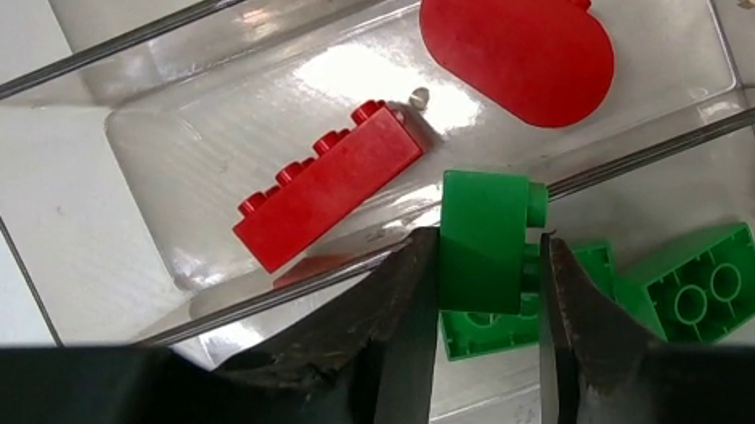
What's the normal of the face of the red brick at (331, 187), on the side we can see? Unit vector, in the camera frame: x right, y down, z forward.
[-0.21, 0.18, -0.96]
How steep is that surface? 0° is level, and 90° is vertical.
1 deg
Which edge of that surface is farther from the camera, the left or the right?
left
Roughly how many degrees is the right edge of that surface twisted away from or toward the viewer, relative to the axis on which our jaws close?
away by 1 deg
